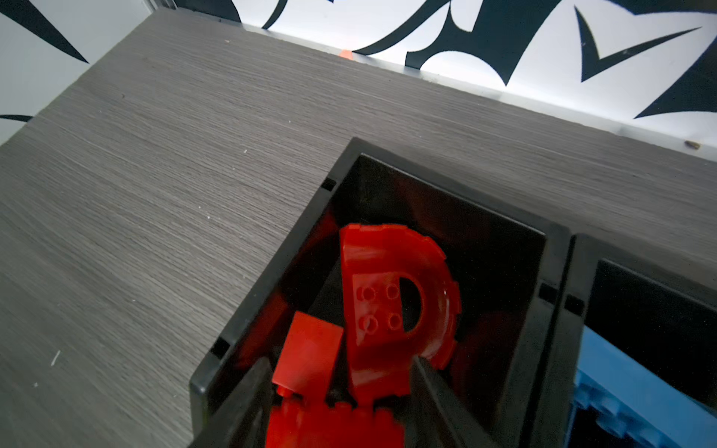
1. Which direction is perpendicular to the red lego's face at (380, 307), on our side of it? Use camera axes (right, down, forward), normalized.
[0.19, -0.33, -0.92]
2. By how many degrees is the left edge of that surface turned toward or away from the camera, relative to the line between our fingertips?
toward by 8 degrees
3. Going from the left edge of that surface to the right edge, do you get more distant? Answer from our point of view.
yes
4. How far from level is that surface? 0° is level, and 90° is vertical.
13 degrees
